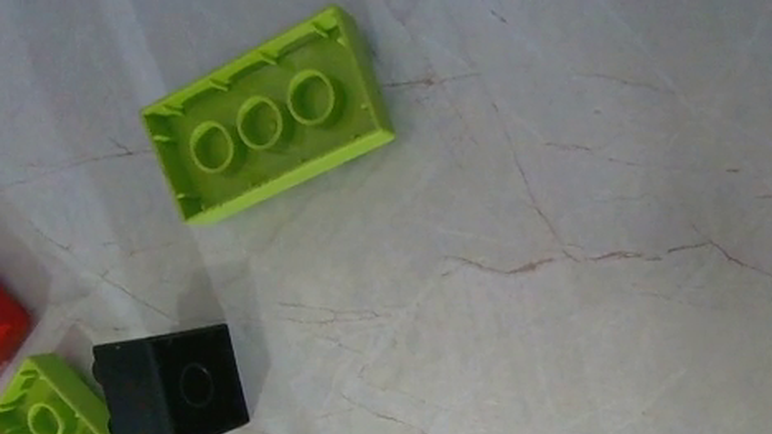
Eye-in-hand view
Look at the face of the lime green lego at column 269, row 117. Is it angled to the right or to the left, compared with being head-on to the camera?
to the left
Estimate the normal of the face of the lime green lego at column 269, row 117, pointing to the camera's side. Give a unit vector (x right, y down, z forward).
[-0.41, -0.02, -0.91]
